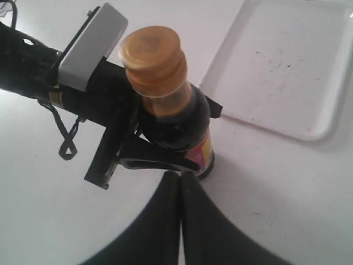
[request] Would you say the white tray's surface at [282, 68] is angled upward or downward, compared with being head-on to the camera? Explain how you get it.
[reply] Normal (right, down, forward): (-0.15, -0.44, -0.88)
Result: up
